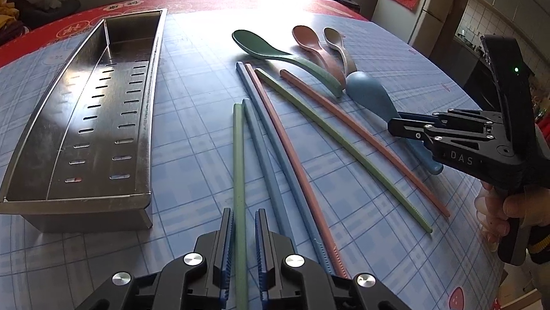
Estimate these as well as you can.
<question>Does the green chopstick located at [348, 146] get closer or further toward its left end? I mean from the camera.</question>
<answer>Further</answer>
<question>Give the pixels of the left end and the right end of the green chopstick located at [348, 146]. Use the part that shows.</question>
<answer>[254, 70] and [431, 232]</answer>
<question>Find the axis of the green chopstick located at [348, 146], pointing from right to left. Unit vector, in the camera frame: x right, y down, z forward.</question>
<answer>(-0.65, -0.66, 0.38)</answer>
